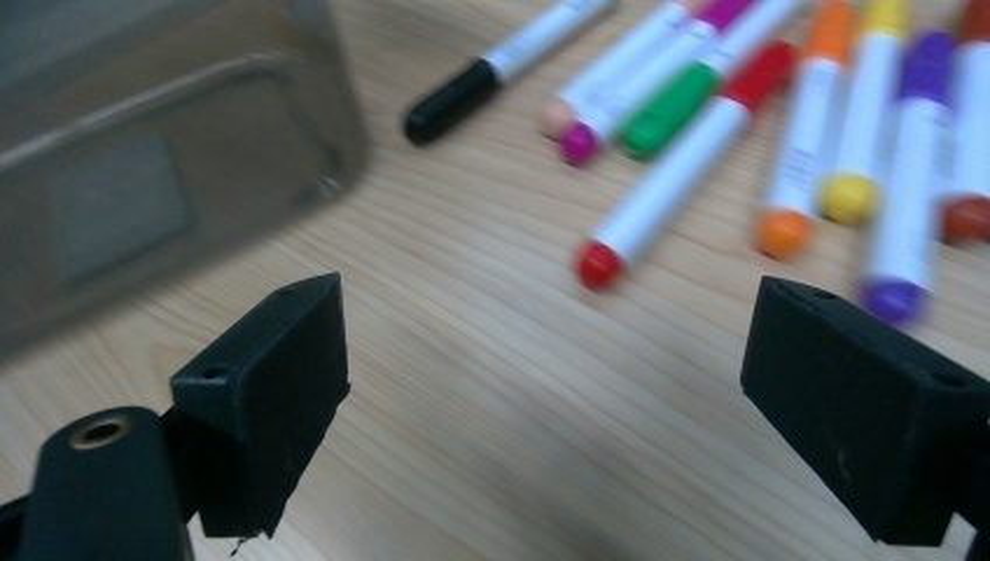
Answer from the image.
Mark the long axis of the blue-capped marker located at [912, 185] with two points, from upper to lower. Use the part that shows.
[936, 31] and [892, 323]
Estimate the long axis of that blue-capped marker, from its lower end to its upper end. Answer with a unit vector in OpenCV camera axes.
[0.47, -0.76, 0.45]
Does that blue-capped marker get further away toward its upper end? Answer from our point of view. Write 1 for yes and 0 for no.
1
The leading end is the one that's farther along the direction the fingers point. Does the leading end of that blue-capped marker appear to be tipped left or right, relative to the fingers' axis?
right
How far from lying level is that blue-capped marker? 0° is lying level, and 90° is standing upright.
0 deg
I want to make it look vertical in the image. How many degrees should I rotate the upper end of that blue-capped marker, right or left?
turn it 9 deg left
